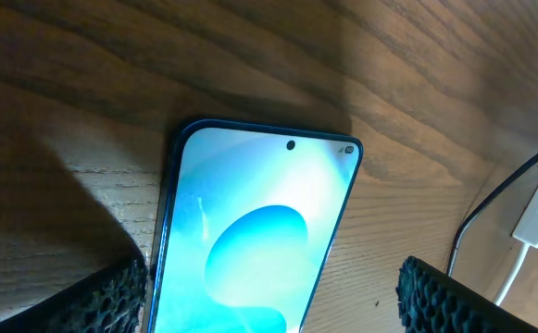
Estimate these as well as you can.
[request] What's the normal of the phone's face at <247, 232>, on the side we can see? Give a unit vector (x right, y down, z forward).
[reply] x=0.51, y=0.38, z=-0.78
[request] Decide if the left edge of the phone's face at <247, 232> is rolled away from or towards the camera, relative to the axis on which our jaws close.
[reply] towards the camera
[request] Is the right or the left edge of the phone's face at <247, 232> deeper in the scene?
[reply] the right edge
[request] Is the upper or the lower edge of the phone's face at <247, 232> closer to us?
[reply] the upper edge
